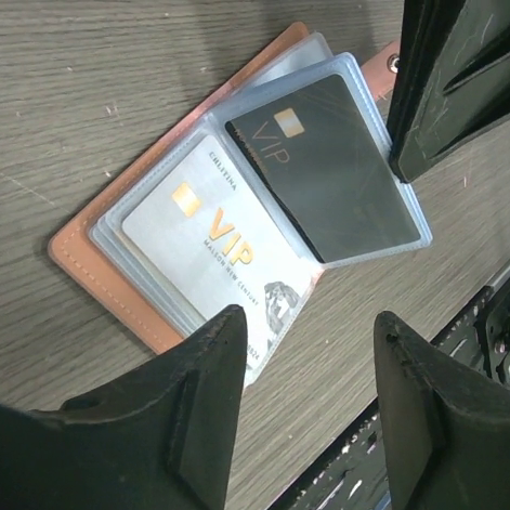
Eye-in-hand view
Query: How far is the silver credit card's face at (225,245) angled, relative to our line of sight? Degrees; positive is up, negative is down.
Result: 1
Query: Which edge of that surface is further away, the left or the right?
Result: Right
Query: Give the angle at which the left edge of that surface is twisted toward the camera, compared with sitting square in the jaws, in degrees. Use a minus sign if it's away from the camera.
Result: 48
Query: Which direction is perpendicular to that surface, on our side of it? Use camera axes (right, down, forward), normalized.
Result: [0.66, 0.00, -0.75]
